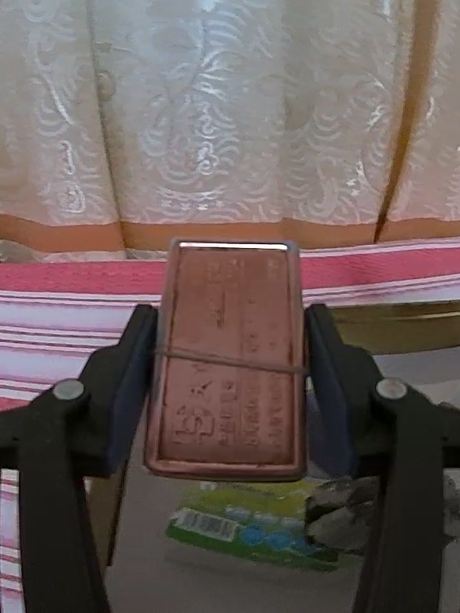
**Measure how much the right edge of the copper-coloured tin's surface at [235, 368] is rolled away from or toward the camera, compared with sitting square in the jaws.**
1 degree away

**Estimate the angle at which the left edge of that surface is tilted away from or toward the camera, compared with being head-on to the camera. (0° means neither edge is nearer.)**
3 degrees toward

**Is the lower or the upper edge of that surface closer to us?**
lower

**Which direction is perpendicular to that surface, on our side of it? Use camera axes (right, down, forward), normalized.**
(0.03, -0.42, -0.91)

